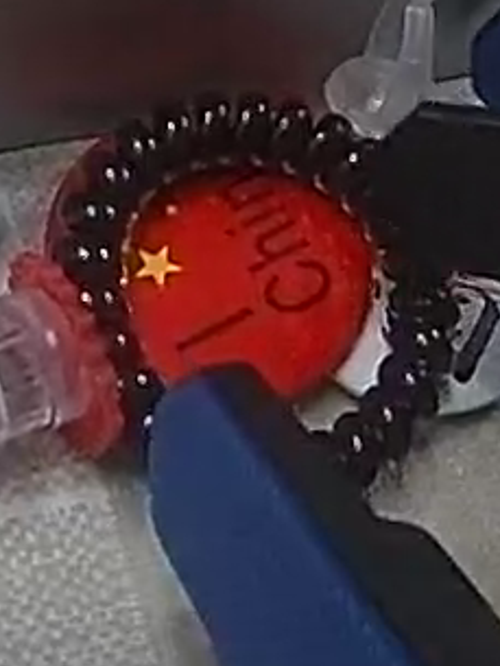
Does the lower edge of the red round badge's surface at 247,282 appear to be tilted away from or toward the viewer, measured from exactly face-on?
toward the viewer
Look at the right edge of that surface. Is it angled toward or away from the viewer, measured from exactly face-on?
away from the viewer
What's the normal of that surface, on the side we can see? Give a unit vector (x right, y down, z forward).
(0.24, -0.39, -0.89)
